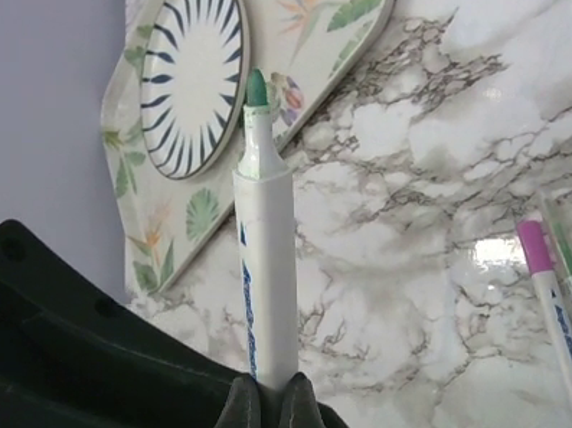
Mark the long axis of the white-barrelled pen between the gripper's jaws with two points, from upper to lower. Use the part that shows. (252, 69) and (278, 400)
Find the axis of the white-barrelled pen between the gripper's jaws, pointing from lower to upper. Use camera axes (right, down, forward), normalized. [-0.06, -0.96, -0.27]
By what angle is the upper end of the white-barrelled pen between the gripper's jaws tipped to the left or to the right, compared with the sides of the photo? 4 degrees to the left
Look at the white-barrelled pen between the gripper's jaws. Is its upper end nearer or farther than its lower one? Nearer
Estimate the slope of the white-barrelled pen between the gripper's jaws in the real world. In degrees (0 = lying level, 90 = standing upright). 17 degrees
